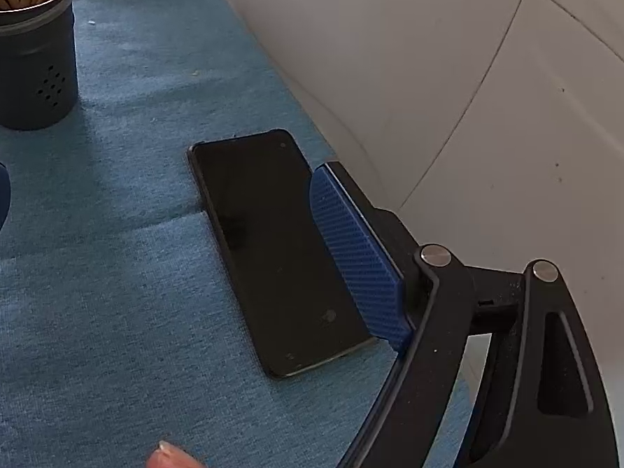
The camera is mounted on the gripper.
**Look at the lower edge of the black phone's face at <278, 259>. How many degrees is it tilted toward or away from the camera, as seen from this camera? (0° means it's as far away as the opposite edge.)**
toward by 27 degrees

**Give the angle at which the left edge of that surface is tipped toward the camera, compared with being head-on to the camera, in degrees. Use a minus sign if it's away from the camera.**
16

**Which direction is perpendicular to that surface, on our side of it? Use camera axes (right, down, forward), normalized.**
[0.30, -0.49, -0.82]

